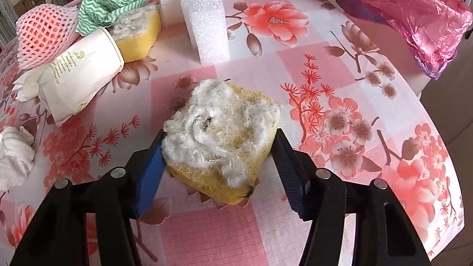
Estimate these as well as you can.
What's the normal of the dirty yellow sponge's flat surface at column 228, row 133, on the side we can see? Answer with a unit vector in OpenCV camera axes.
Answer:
[0.03, -0.39, -0.92]
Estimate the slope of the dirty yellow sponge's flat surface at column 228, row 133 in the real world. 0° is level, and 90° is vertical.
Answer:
6°.
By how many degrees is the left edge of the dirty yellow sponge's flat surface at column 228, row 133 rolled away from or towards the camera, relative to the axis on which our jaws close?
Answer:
Away from the camera by 2°.
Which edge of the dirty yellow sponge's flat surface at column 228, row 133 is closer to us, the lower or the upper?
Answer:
The lower edge.
